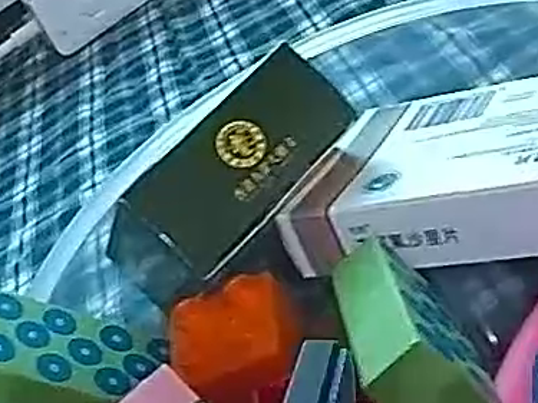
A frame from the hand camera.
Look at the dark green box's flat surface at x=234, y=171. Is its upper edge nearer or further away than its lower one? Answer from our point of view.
Further away

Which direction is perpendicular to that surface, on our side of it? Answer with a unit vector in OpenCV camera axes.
[0.24, -0.24, -0.94]

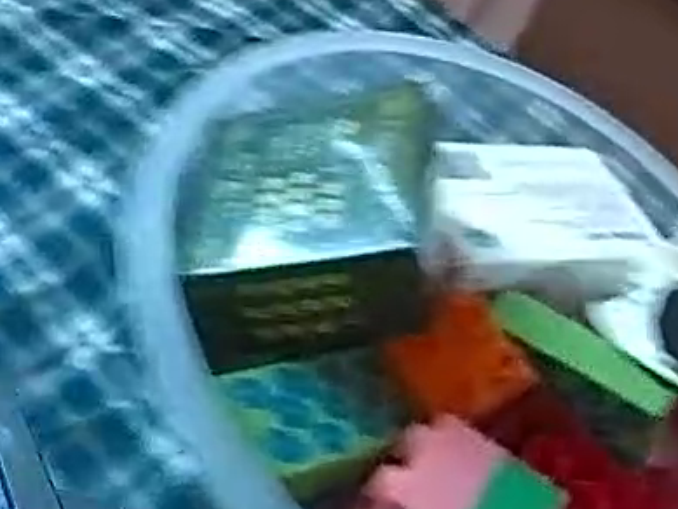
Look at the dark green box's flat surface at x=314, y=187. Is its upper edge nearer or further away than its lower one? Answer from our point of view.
Further away

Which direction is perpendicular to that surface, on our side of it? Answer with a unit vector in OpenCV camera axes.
[-0.20, -0.68, -0.70]

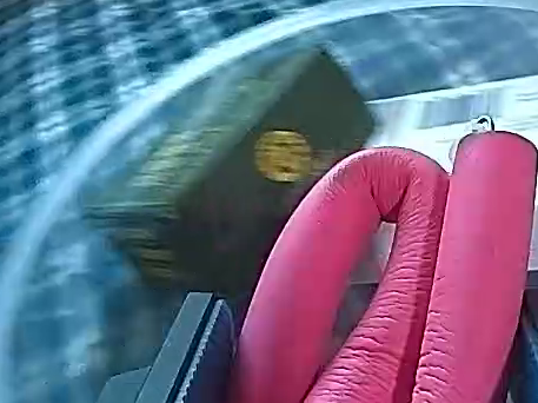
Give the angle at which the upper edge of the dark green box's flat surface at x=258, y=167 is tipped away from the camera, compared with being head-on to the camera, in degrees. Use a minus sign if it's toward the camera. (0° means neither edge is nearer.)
7

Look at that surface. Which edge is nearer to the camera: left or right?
Left

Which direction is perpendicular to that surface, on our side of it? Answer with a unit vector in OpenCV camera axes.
[0.47, -0.07, -0.88]

